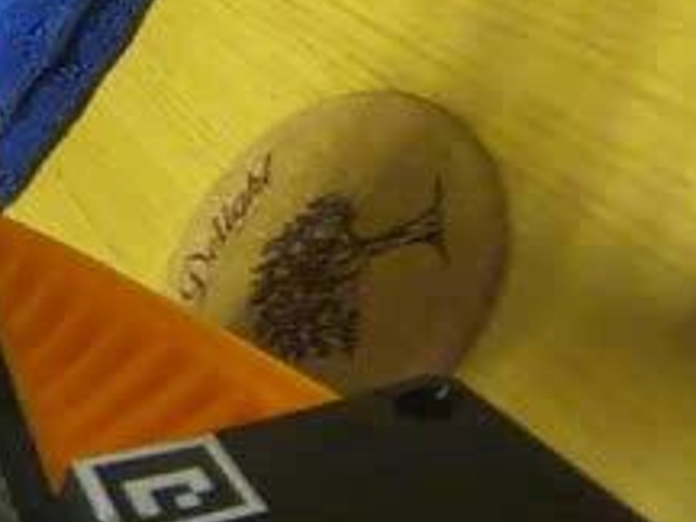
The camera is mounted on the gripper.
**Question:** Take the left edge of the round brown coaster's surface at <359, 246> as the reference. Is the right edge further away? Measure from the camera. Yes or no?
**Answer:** No.

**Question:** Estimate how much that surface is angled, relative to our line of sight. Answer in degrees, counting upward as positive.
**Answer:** 14

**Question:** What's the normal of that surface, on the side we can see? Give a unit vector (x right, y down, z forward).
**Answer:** x=-0.65, y=-0.17, z=-0.74

